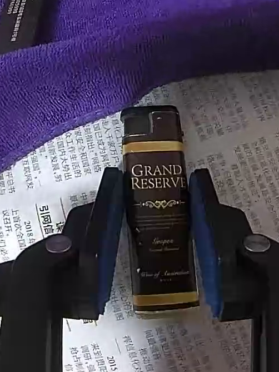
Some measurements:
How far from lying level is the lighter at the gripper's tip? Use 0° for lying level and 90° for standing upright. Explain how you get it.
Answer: Ends: upper (150, 105); lower (167, 312)
Axis, lower to upper (right, down, forward): (-0.06, -0.98, 0.18)
Up: (-0.01, -0.23, -0.97)
Result: 3°.
